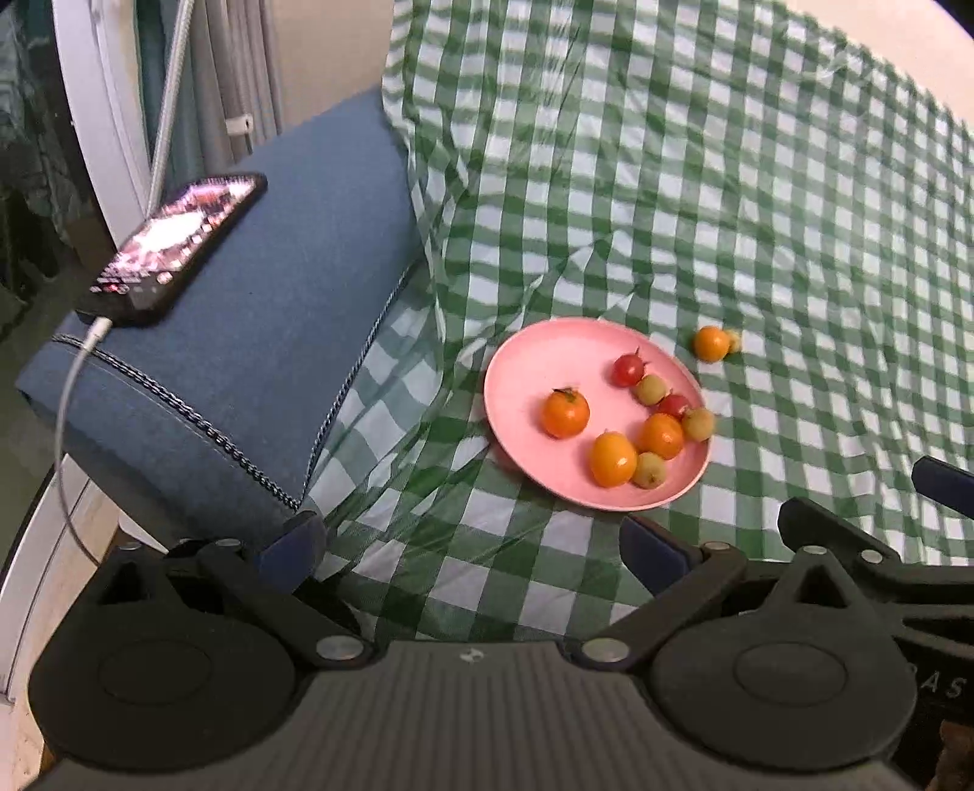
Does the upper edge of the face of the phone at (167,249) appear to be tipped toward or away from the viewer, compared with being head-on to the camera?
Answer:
Away from the viewer
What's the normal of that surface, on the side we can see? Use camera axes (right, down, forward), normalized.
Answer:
x=0.16, y=-0.61, z=-0.78
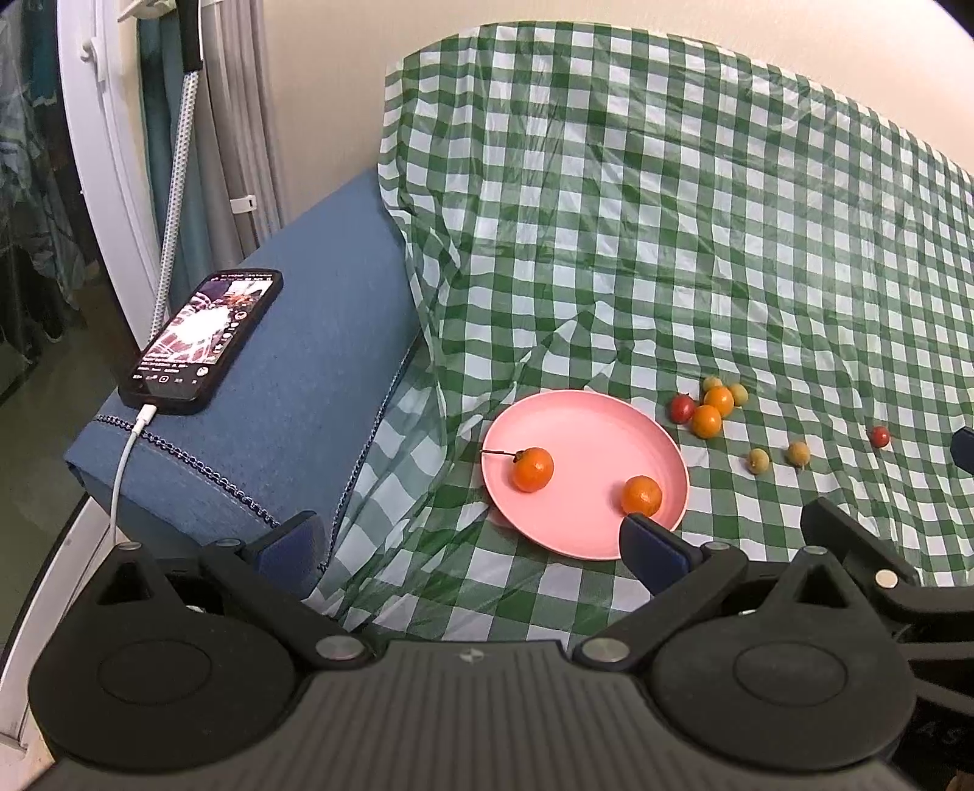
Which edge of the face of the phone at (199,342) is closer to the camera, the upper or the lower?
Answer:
The lower edge
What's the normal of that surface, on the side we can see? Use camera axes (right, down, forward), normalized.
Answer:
x=0.12, y=-0.72, z=-0.69
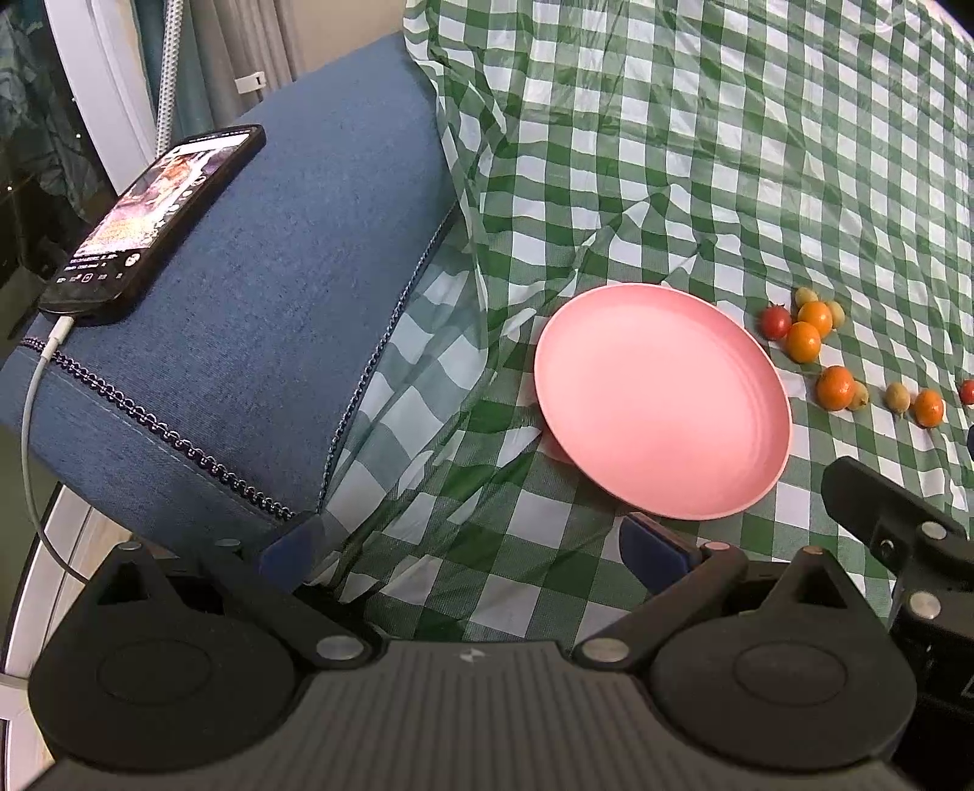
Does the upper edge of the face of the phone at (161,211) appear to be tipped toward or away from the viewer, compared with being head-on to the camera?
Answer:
Away from the viewer
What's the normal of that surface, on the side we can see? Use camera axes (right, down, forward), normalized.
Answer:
x=0.07, y=-0.54, z=-0.84
